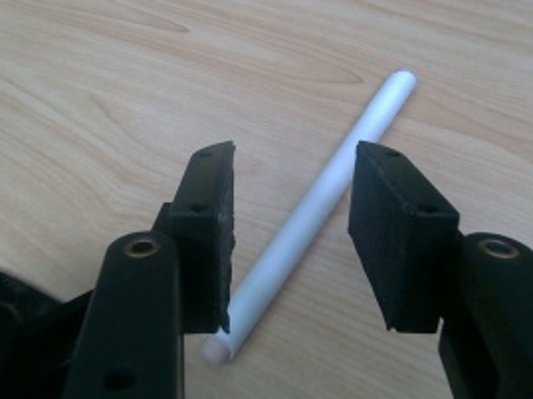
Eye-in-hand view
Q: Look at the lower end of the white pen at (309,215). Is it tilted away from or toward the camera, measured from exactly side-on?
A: Toward the camera
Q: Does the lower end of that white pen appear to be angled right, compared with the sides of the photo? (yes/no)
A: No
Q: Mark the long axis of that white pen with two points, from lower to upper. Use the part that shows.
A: (209,362) and (406,70)
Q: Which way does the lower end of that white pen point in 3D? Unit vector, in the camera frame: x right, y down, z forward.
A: x=-0.57, y=0.77, z=-0.28
